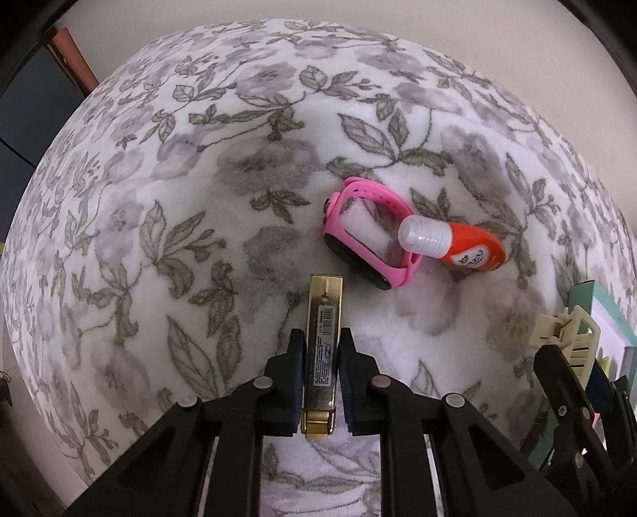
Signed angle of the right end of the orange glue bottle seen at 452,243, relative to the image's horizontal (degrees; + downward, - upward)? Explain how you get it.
Ends: right 505,257; left 398,230
Result: 14
